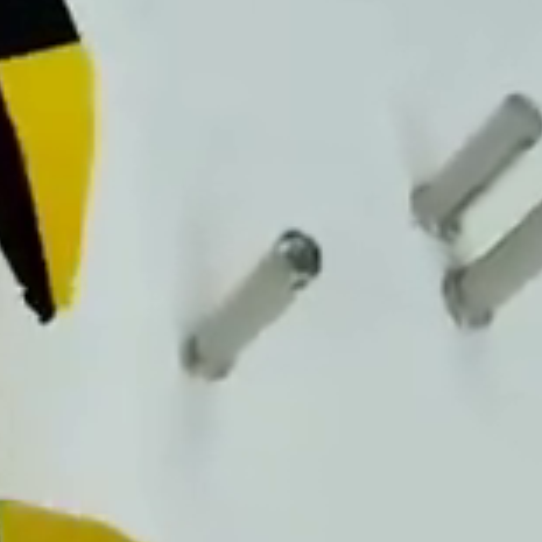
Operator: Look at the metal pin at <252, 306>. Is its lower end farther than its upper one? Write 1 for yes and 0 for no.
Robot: 1
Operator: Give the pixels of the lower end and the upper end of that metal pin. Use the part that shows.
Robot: <189, 371> and <312, 239>
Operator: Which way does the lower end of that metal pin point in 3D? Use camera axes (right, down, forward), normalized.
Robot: x=-0.44, y=0.49, z=0.75
